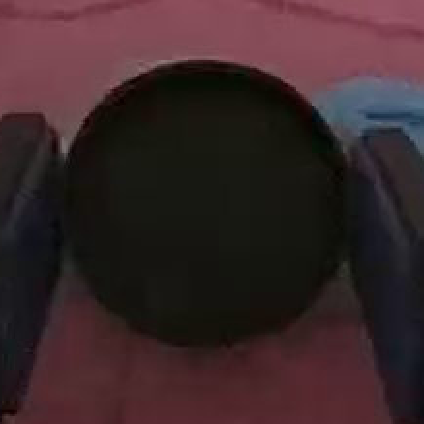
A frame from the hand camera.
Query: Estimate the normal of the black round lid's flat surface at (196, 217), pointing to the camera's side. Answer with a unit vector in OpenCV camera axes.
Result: [-0.02, 0.44, -0.90]
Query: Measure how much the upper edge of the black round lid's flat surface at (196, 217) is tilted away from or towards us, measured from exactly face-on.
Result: towards us by 27°
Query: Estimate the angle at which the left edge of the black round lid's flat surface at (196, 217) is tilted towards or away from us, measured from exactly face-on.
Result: away from us by 2°
